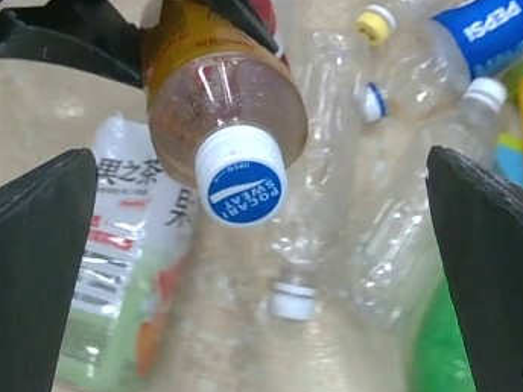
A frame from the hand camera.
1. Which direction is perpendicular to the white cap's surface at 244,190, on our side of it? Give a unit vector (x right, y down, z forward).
[0.14, 0.55, -0.83]
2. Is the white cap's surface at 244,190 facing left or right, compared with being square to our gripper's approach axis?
right
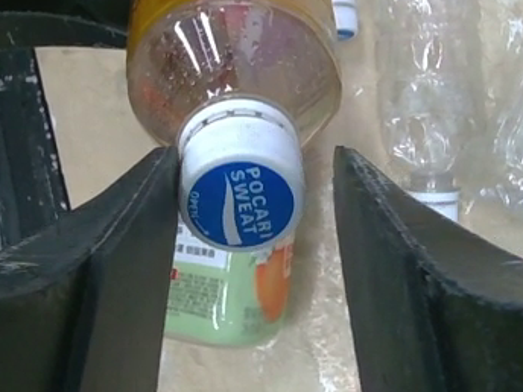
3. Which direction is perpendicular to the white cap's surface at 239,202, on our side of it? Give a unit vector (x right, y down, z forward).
[0.05, 0.51, -0.86]
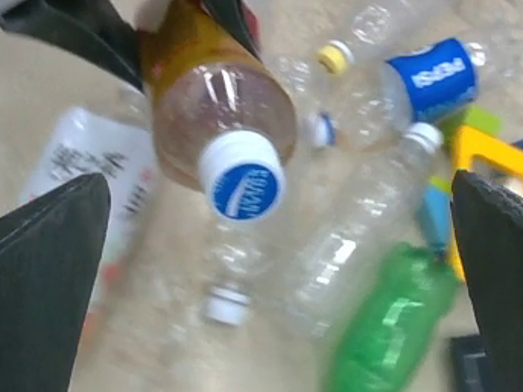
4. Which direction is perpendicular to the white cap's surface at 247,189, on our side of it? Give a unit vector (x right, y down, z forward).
[0.21, 0.56, -0.81]
